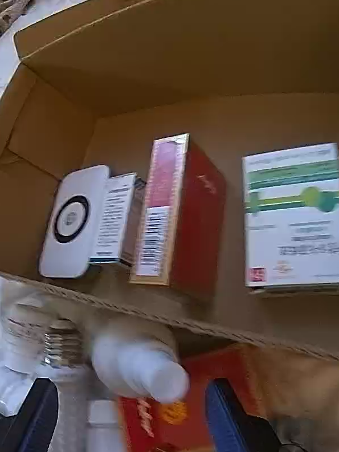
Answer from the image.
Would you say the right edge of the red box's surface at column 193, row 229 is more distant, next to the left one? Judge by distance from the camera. Yes.
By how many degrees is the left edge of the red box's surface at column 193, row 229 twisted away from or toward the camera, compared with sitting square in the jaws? 50 degrees toward.
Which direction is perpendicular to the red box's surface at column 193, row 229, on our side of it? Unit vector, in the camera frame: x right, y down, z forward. (0.84, -0.05, -0.55)
